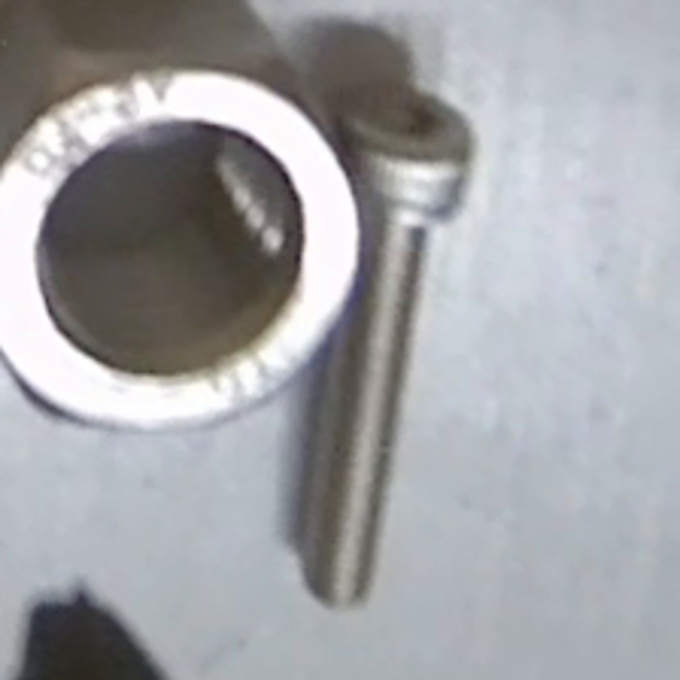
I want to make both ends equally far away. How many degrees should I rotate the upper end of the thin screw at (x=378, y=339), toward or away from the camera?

Turn it away from the camera by 32°.

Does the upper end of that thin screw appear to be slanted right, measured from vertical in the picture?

Yep.

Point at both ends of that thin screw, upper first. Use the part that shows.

(x=429, y=87) and (x=324, y=603)

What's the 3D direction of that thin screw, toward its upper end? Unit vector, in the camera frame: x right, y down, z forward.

x=0.22, y=-0.82, z=-0.53

